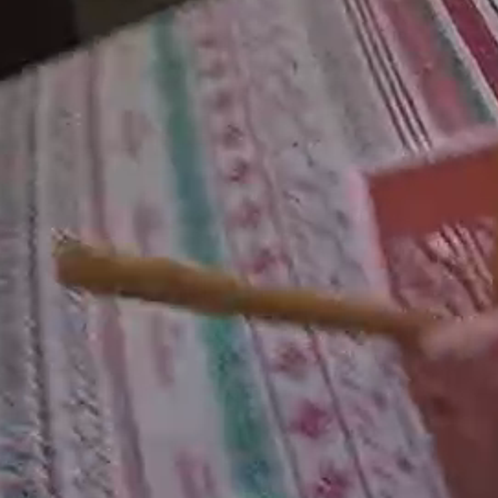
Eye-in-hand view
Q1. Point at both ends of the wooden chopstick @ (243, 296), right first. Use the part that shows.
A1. (437, 330) and (53, 261)

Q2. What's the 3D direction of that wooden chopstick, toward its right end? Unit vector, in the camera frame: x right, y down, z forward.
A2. (0.66, 0.15, 0.74)

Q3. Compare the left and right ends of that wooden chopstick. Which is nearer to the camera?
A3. Left

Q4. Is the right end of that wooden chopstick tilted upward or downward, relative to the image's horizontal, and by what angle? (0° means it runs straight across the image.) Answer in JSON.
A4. {"direction": "down", "degrees": 10}

